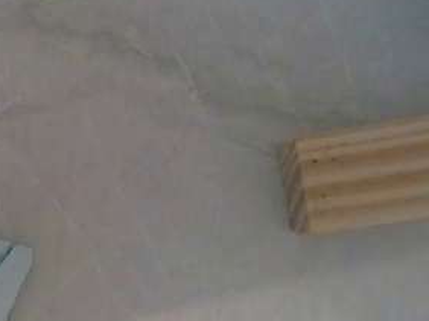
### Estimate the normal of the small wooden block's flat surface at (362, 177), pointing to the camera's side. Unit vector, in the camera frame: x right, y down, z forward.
x=0.22, y=-0.09, z=-0.97

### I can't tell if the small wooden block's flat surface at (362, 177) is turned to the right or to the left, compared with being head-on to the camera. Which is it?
Right.

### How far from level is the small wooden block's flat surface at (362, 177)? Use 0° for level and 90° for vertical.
1 degree.

